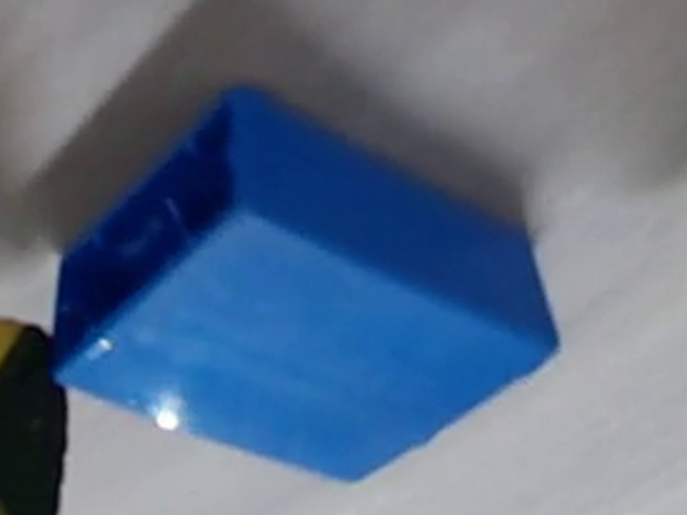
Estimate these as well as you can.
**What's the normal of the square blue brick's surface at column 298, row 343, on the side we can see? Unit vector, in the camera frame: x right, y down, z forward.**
(0.07, 0.75, -0.66)

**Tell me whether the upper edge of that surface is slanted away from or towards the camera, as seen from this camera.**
towards

